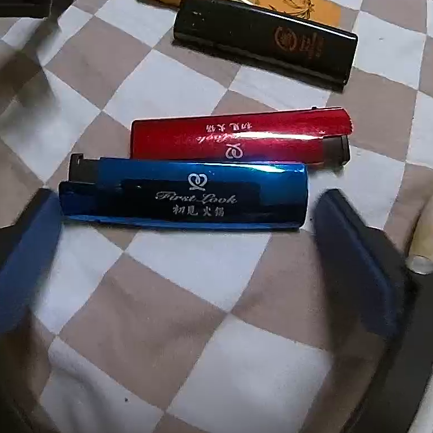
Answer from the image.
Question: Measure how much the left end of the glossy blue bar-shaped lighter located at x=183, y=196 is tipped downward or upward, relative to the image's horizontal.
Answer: 3° upward

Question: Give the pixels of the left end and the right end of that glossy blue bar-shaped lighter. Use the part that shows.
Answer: x=59, y=186 and x=307, y=198

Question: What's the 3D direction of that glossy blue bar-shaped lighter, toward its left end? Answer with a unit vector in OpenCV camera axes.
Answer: (-1.00, -0.03, -0.06)

